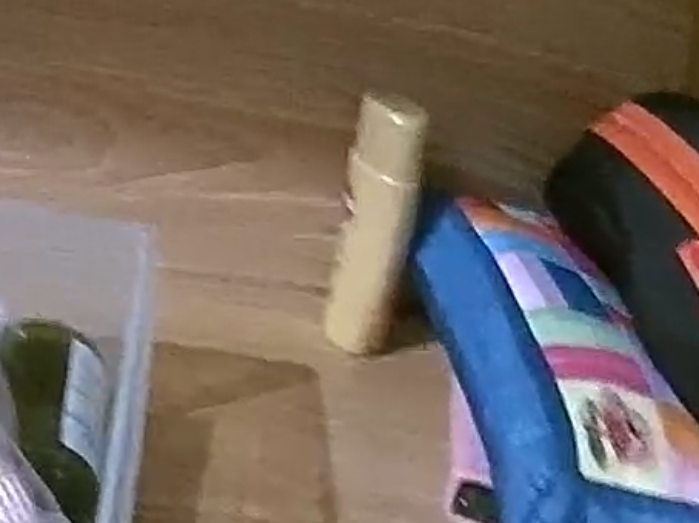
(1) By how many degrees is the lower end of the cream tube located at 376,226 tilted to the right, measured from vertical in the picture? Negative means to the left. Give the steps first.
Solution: Ends: lower 352,356; upper 395,97
Result: -9
